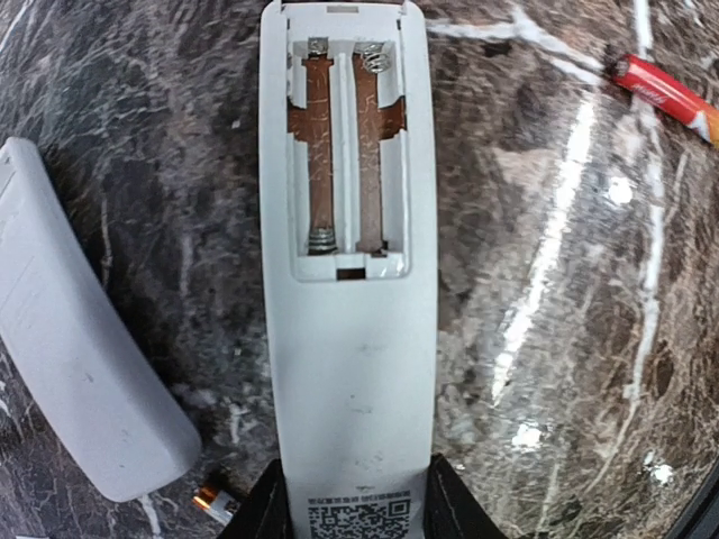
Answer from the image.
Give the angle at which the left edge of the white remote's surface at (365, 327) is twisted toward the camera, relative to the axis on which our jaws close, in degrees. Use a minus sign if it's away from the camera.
6

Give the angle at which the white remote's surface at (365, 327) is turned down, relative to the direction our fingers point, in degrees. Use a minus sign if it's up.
-18

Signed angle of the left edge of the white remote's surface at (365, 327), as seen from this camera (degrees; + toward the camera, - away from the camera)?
8

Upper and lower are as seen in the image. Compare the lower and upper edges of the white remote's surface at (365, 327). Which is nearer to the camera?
upper

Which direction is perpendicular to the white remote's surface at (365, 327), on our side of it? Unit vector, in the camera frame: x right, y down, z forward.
(0.11, 0.09, -0.99)

